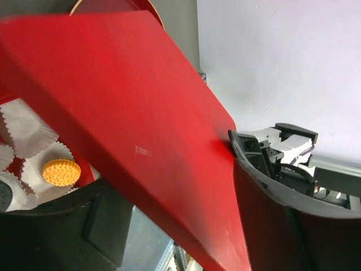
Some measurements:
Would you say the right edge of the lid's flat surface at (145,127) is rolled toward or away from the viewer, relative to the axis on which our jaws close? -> Away from the viewer.
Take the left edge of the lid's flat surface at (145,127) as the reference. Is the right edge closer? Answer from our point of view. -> No.
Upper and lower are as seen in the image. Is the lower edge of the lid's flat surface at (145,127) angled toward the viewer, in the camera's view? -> Yes.
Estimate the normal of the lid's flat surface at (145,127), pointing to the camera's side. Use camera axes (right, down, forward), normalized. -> x=0.79, y=-0.46, z=-0.41
